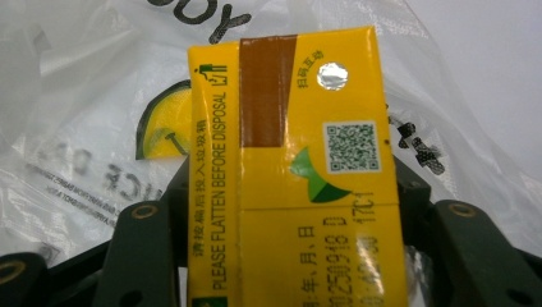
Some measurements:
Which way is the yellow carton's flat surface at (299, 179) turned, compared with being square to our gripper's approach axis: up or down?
up
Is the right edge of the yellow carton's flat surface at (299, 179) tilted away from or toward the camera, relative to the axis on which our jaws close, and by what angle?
toward the camera by 6°
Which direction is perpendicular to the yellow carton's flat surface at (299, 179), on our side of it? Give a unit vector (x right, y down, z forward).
[-0.09, -0.16, -0.98]
